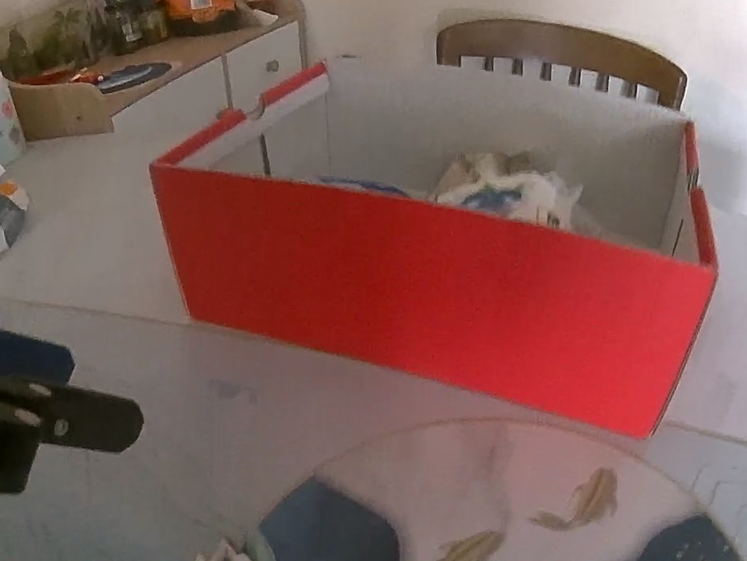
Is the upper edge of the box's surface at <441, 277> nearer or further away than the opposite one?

Nearer

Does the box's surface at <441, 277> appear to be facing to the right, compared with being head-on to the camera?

No

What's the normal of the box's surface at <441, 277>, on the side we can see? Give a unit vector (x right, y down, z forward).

x=-0.38, y=0.59, z=-0.71

